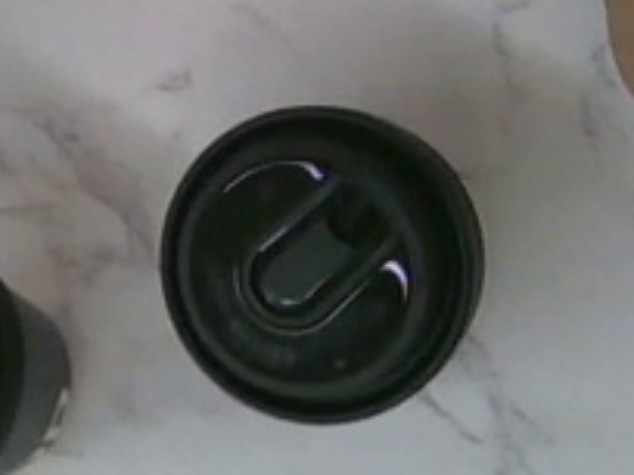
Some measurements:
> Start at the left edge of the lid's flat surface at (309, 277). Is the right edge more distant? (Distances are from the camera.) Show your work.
Normal (right, down, forward): (-0.20, 0.06, -0.98)
Result: nope
